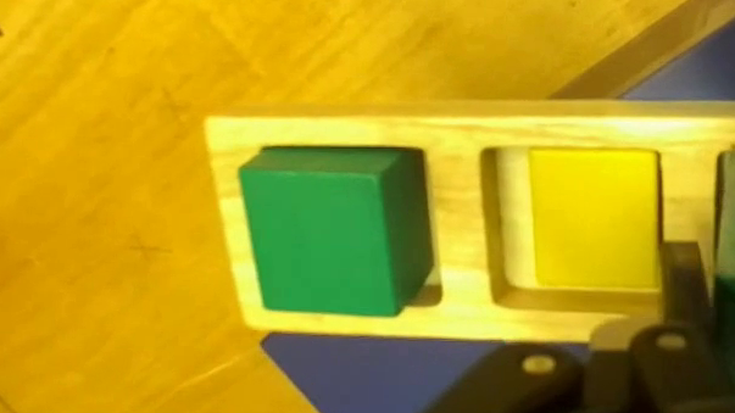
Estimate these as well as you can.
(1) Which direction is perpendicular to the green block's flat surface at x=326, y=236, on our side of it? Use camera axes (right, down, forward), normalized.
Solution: [-0.42, 0.37, -0.83]
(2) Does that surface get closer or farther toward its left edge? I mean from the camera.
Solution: farther
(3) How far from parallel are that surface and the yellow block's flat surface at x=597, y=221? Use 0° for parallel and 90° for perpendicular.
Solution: 3 degrees
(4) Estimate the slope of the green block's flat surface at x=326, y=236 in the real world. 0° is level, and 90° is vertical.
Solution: 3 degrees
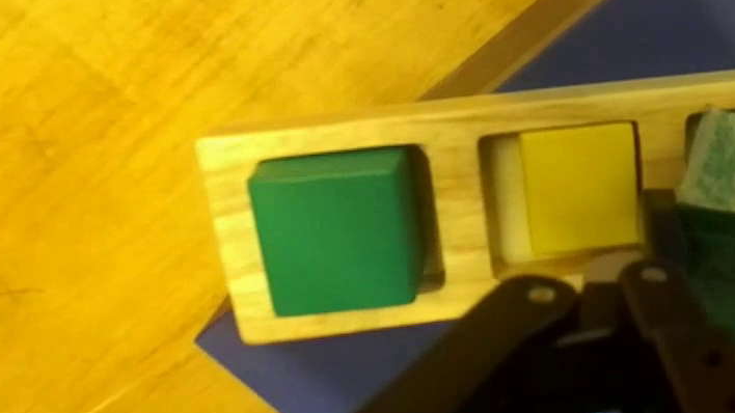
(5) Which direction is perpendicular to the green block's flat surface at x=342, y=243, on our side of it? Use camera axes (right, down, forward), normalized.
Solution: [-0.24, 0.43, -0.87]
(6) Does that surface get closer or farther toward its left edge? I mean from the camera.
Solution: farther
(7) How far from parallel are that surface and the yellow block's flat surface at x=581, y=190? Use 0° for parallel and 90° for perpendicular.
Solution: 7 degrees
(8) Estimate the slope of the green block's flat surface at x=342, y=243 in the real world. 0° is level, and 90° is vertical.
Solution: 7 degrees
